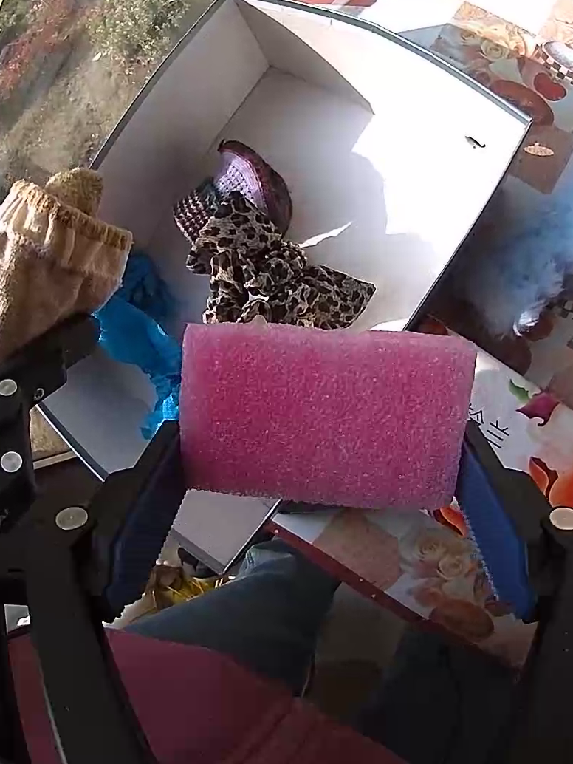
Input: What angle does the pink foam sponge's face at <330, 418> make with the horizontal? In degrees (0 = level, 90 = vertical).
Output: 9 degrees
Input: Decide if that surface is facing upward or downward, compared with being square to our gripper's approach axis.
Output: up
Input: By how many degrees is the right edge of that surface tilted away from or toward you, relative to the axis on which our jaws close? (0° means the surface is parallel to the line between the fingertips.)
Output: toward by 4 degrees
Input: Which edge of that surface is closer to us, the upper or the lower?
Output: upper
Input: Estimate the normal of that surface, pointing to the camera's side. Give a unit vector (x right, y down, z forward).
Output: (-0.14, 0.16, -0.98)
